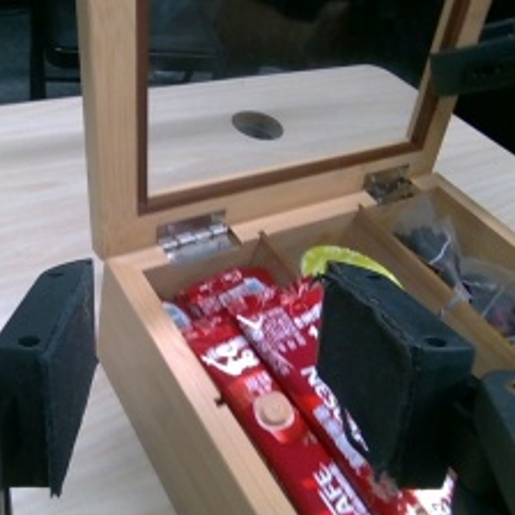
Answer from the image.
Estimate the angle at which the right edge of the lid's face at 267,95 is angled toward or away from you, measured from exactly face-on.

43 degrees away

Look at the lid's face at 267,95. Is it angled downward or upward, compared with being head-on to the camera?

down

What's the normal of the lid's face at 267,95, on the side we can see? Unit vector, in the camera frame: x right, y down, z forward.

x=0.62, y=0.52, z=-0.59

